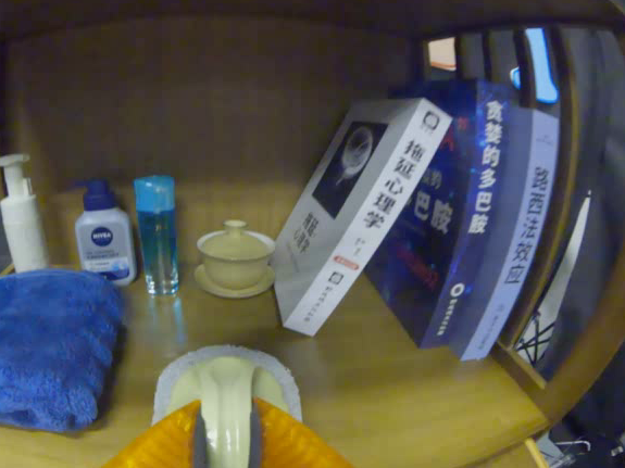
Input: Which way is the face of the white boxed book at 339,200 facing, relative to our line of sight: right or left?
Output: left
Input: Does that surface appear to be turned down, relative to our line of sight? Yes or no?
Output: no
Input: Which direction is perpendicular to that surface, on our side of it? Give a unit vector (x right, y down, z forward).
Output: x=-0.85, y=-0.39, z=-0.35
